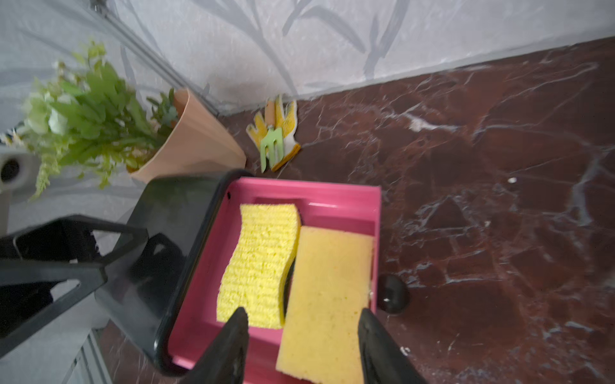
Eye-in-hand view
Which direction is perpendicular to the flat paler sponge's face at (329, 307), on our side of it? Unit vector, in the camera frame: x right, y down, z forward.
x=-0.21, y=-0.40, z=-0.89
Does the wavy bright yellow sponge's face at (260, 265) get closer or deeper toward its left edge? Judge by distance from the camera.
deeper
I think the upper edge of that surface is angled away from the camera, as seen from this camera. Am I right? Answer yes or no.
yes
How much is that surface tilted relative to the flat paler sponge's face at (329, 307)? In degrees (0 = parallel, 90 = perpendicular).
1 degree
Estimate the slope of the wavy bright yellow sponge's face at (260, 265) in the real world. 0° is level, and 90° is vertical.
18 degrees
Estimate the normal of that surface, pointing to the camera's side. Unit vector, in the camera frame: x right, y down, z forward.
x=-0.21, y=-0.42, z=-0.88
